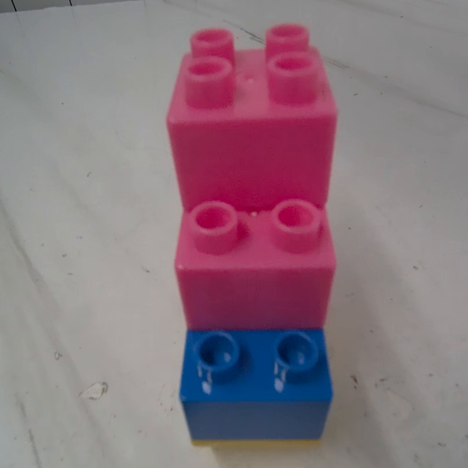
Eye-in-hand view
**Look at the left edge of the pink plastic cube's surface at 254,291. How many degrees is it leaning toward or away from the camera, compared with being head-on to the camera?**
3° away from the camera

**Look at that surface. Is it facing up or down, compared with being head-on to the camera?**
down

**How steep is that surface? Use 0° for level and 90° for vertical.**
88°

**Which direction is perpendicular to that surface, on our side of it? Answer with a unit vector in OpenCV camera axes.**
(-0.07, 0.62, -0.78)

